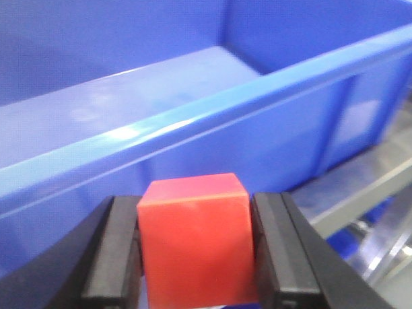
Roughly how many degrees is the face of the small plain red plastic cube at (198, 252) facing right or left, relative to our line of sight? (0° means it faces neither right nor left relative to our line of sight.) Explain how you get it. Normal (right, down, forward): [0.09, 0.11, -0.99]
Result: right by 4°
